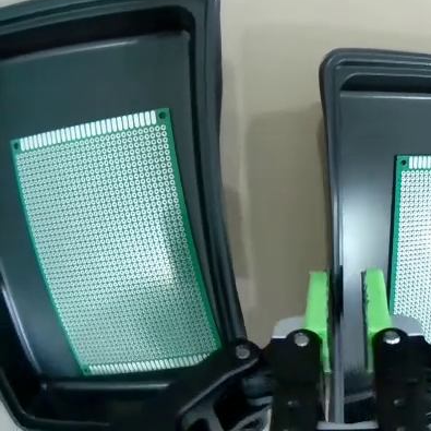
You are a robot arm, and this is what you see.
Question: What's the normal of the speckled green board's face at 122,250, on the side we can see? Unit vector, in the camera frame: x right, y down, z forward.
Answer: [-0.03, 0.25, -0.97]

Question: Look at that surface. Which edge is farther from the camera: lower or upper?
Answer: lower

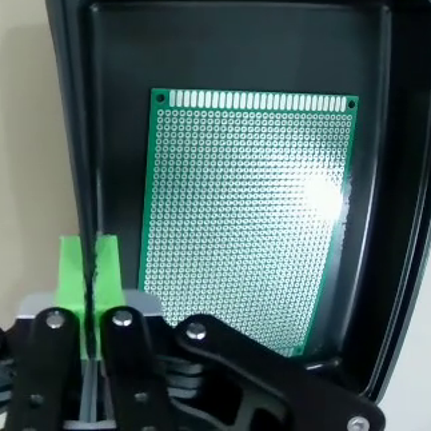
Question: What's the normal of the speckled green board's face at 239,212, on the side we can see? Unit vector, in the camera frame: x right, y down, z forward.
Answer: [0.29, 0.39, -0.87]

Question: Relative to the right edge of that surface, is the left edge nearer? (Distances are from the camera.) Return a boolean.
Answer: true

